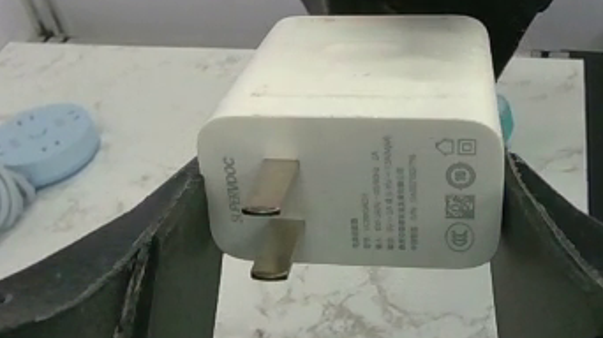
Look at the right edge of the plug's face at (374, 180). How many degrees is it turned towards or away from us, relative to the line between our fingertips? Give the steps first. Normal (right, down, forward): x=-0.19, y=0.50, z=-0.84
Line between the fingertips: x=1.00, y=0.00, z=-0.10
Result: towards us by 6 degrees
